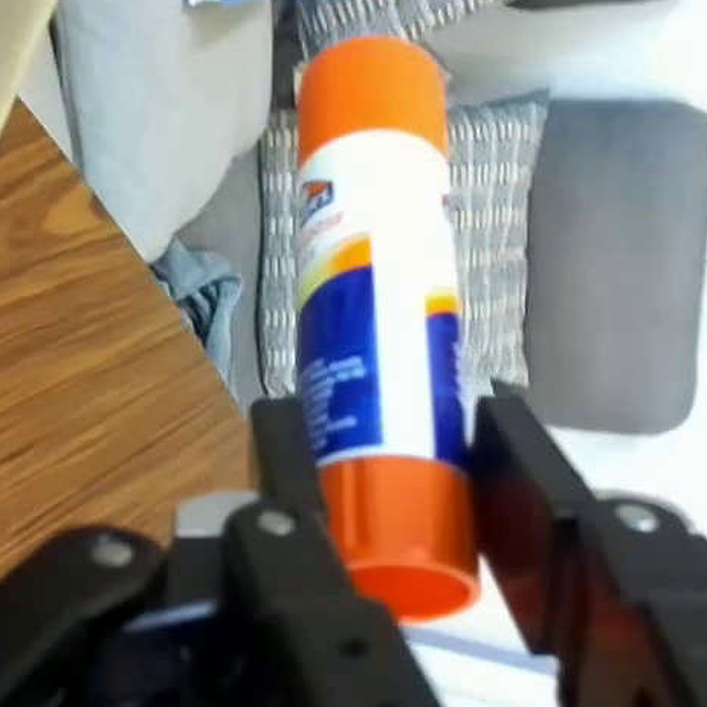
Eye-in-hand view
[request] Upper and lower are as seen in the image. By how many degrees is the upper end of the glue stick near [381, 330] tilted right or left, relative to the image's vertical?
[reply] 4 deg left
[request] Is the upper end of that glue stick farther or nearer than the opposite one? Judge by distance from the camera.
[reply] farther
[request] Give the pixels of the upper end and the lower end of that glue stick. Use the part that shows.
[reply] [362, 36] and [400, 624]
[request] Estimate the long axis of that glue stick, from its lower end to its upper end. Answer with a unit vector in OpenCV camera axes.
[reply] (-0.04, -0.85, 0.53)
